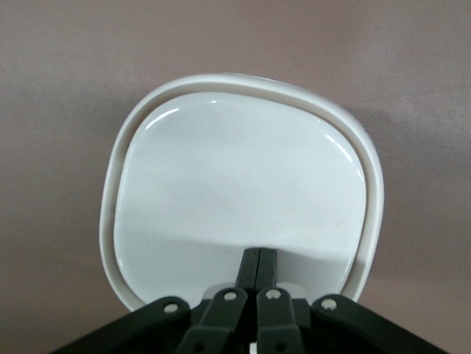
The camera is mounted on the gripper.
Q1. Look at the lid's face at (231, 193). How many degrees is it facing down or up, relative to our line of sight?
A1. down by 19°

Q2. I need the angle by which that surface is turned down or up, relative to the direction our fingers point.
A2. down by 3°

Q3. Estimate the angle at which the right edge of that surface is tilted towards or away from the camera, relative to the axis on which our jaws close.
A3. towards the camera by 3°

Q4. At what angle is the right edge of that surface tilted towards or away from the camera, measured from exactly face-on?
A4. towards the camera by 13°

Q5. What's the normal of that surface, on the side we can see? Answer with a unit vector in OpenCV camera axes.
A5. (-0.20, 0.27, -0.94)

